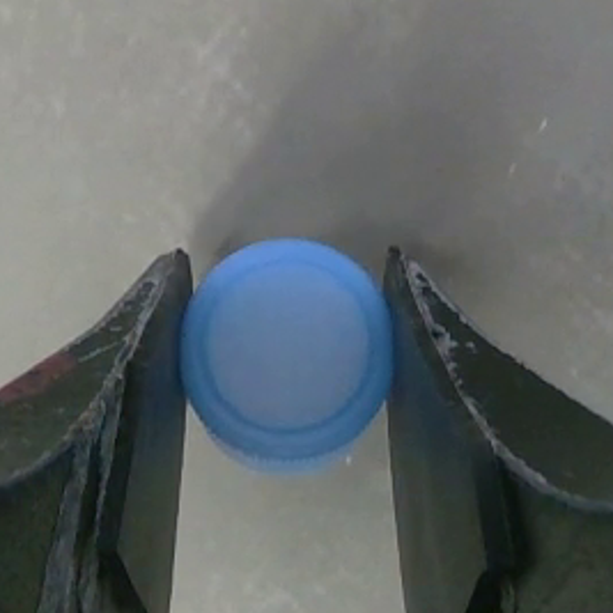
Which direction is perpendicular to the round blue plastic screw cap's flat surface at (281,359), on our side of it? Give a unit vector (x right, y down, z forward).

(0.02, -0.23, -0.97)

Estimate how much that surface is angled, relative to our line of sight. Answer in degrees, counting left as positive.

0

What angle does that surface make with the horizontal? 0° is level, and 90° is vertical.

37 degrees.

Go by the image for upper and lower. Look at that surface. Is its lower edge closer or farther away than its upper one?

Closer.

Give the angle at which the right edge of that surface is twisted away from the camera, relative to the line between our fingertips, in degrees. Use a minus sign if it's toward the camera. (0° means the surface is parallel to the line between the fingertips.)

1

